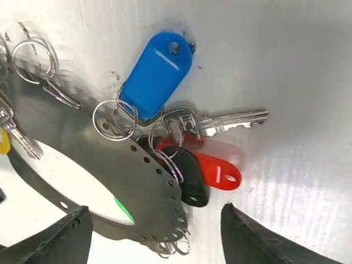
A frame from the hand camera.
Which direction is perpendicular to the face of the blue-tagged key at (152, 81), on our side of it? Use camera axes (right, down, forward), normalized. (-0.39, 0.38, -0.84)
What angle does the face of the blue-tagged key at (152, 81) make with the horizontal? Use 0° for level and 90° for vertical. 6 degrees
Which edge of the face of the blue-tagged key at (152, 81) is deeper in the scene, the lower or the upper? lower
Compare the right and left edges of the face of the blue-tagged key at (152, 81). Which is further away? left
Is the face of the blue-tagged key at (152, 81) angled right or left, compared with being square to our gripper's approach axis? left
